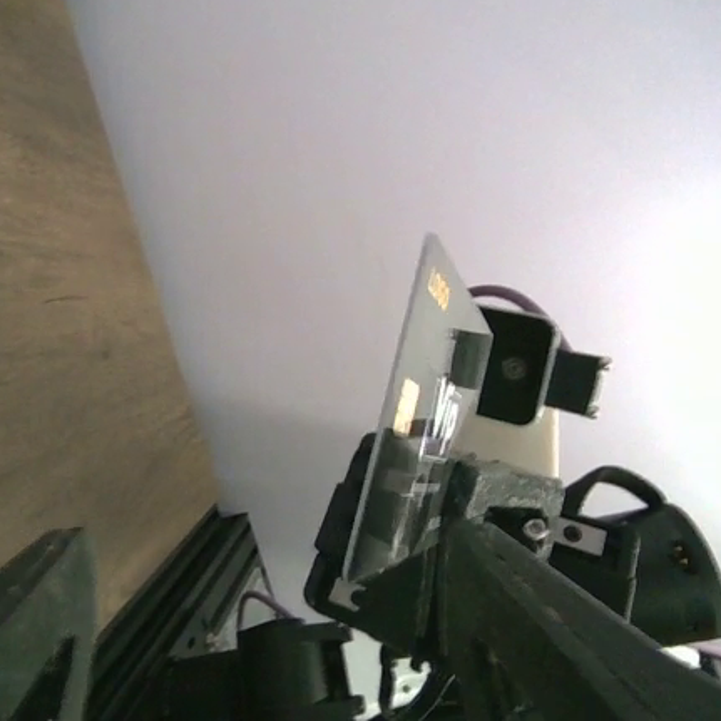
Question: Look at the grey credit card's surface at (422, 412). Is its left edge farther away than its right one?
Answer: no

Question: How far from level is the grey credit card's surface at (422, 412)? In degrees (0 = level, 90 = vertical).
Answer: 31°

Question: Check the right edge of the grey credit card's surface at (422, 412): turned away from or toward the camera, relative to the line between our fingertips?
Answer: away from the camera

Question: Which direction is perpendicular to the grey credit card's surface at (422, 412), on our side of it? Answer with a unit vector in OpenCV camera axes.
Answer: x=0.92, y=0.21, z=-0.33

